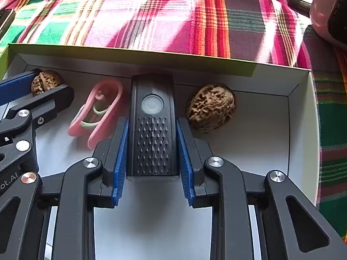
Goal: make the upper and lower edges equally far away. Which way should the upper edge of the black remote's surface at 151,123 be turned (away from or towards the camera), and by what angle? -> turn it 21° towards the camera
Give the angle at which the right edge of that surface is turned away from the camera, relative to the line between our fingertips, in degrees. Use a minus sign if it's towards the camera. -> -7
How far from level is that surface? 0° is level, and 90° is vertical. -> 4°
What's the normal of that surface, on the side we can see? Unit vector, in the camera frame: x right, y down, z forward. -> x=-0.01, y=-0.32, z=-0.95
